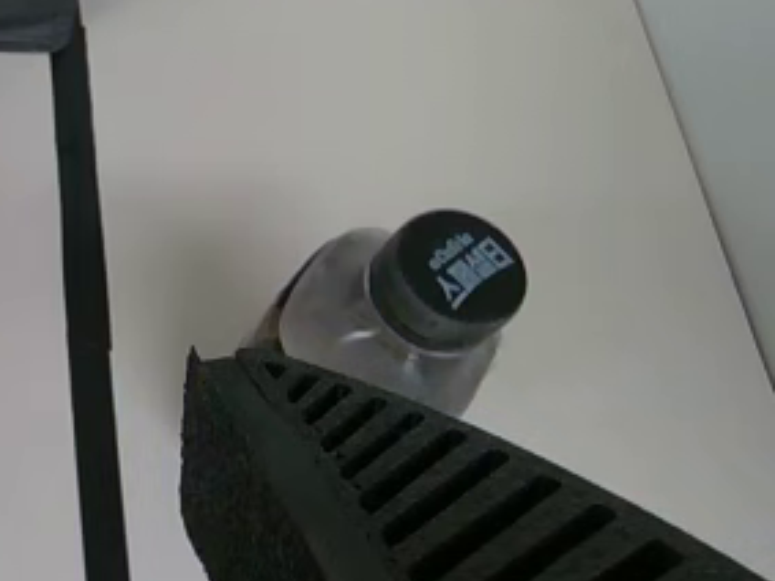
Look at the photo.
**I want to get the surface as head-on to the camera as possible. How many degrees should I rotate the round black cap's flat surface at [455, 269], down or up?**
Turn it down by 30 degrees.

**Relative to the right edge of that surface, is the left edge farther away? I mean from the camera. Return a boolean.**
False

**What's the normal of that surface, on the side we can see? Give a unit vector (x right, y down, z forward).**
[0.37, -0.44, -0.82]

